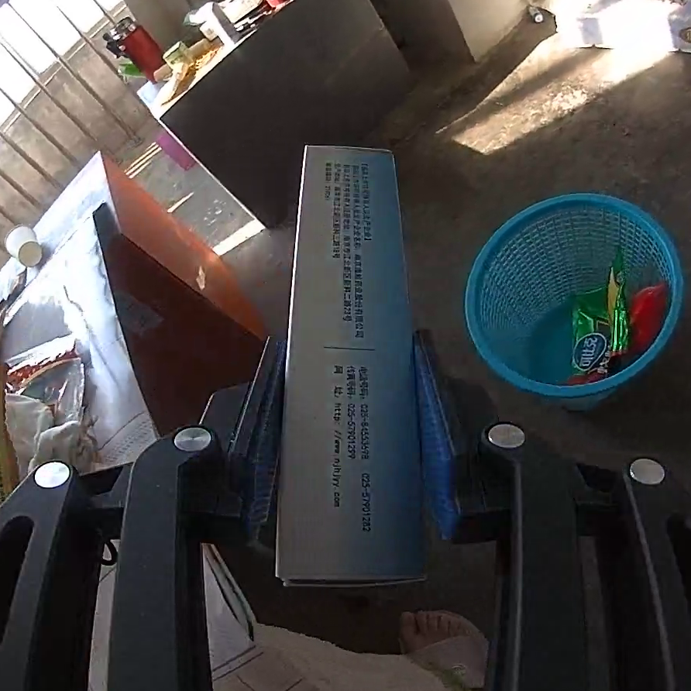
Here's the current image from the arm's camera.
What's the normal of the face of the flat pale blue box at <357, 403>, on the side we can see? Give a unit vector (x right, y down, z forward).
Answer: (0.12, -0.45, -0.88)
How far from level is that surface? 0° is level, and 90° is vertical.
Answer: 36 degrees
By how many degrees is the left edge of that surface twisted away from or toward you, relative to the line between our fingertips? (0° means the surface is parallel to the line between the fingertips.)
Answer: toward by 6 degrees
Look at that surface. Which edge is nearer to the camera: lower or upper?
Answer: lower
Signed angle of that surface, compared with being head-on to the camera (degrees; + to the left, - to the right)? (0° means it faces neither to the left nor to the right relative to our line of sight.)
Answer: -8
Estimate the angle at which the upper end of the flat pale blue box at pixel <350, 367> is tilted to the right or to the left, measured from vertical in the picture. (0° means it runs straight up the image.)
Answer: left by 1 degree
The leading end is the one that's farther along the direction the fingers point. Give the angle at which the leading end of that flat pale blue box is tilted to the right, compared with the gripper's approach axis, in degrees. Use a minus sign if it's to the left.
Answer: -1
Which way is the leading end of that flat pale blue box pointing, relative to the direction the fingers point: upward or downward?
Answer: up
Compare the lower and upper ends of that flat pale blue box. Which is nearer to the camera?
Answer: lower
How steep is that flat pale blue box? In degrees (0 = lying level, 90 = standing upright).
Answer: 1 degree
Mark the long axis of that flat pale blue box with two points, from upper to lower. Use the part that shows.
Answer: <346, 145> and <353, 587>
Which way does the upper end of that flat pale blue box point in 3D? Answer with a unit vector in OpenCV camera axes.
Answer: (-0.01, -0.89, 0.46)
